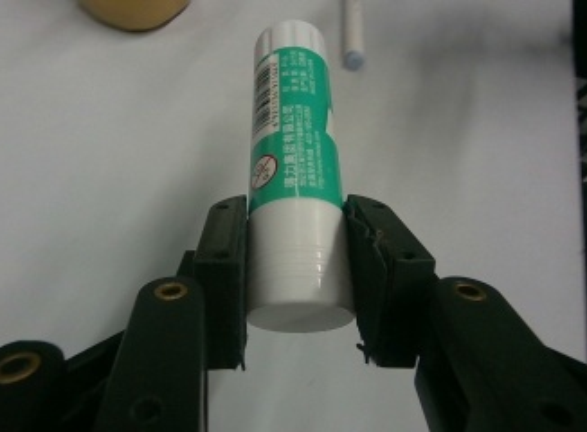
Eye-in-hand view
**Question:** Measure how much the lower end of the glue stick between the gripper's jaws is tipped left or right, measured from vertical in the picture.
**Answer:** 2 degrees right

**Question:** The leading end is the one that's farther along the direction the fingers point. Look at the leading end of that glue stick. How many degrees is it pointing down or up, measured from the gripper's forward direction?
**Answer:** 43 degrees up

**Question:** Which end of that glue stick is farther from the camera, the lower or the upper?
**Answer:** upper

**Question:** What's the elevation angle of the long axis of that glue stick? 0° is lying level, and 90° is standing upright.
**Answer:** 1 degree

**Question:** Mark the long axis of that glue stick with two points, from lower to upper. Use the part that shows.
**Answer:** (299, 332) and (290, 21)

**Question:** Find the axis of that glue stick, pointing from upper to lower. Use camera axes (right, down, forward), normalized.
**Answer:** (0.02, 0.87, -0.50)

